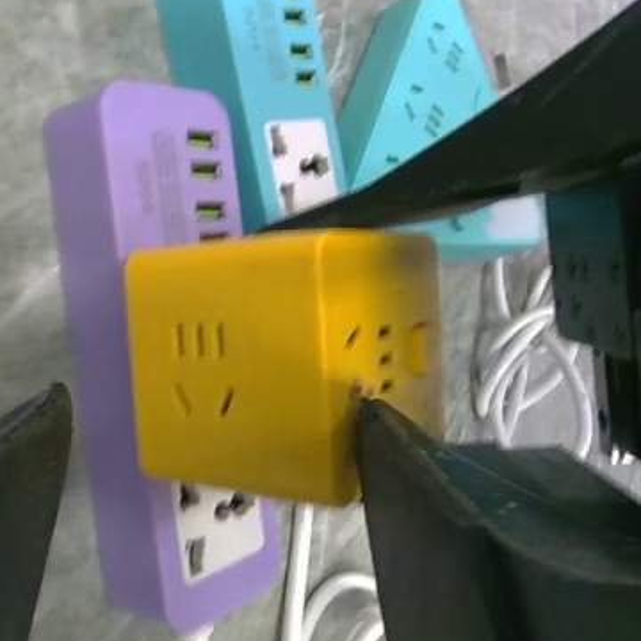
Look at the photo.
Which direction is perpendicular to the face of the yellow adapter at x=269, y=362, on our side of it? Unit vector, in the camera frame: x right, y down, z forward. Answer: (-0.53, 0.09, -0.85)
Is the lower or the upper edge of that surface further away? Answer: the lower edge
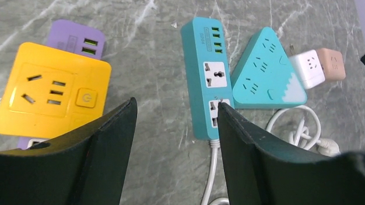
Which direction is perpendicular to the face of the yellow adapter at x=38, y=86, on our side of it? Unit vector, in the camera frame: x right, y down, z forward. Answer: (0.49, -0.09, -0.87)
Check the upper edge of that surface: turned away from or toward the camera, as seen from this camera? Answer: away from the camera
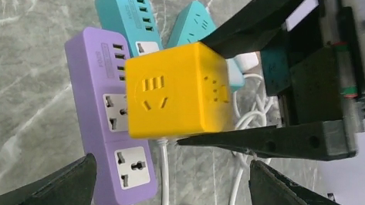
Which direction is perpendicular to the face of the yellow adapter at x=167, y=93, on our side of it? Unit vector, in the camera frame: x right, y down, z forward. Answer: (-0.46, -0.09, -0.88)
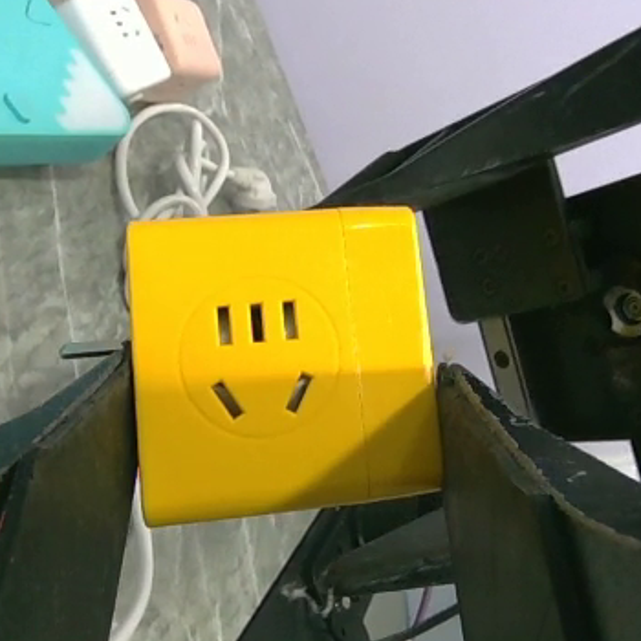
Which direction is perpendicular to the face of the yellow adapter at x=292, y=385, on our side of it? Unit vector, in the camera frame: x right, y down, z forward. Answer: (0.06, 0.04, -1.00)
